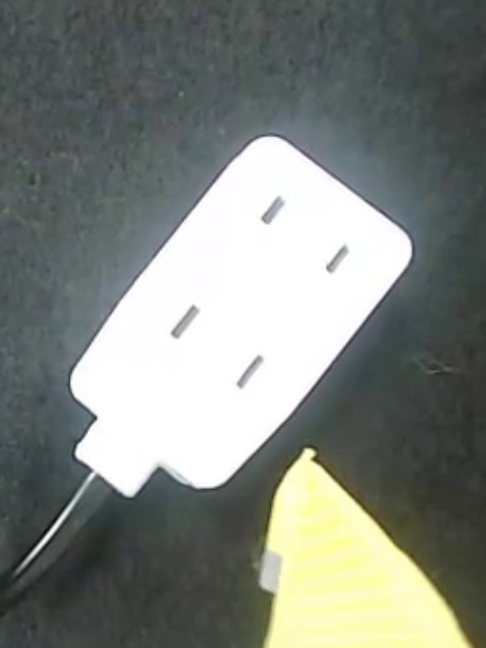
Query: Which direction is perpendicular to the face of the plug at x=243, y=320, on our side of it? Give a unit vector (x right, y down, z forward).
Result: (0.20, -0.09, -0.98)
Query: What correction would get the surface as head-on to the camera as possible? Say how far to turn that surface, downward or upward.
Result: turn it 5 degrees down
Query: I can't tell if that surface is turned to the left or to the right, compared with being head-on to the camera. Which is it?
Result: right
